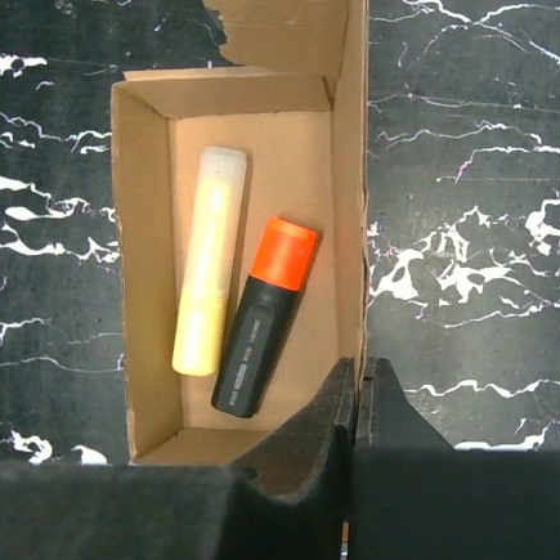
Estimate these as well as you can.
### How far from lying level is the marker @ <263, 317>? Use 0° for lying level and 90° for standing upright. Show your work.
Ends: lower <229, 413>; upper <296, 224>
Axis, upper to lower (right, down, forward): [-0.33, 0.94, 0.10]
Up: [-0.15, 0.02, -0.99]
Result: 2°

